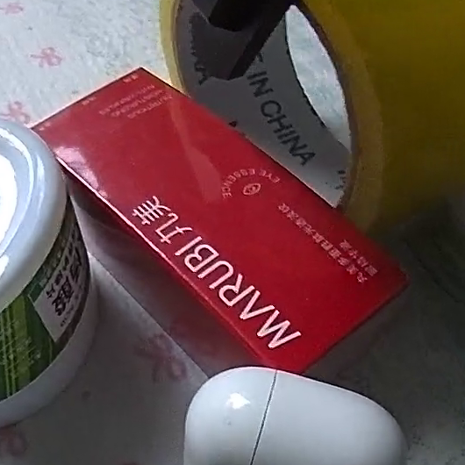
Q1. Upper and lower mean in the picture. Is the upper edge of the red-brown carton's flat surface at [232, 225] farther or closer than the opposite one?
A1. Farther.

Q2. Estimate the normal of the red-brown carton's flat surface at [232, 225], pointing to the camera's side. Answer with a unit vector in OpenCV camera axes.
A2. [0.03, -0.62, -0.79]

